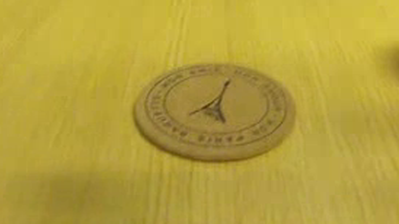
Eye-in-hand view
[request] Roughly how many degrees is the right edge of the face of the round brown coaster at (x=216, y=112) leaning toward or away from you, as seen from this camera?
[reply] away from me by 5°
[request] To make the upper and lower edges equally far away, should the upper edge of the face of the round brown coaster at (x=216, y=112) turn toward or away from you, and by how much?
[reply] turn it toward me by 50°
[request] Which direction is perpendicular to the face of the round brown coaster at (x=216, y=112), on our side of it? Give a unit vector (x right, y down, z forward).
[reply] [0.03, -0.77, -0.64]
